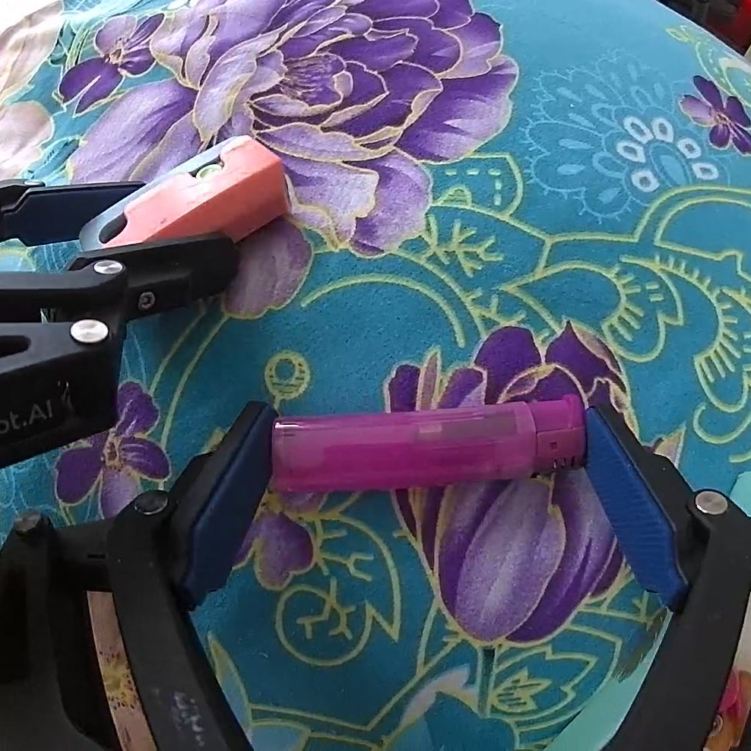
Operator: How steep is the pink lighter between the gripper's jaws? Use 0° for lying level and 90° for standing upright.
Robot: 0°
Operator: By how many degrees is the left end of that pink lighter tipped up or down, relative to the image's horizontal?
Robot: Down by 5°
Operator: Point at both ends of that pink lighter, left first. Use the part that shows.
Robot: (270, 456) and (586, 429)
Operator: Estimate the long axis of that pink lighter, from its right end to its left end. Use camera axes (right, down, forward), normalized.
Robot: (-1.00, 0.07, 0.05)
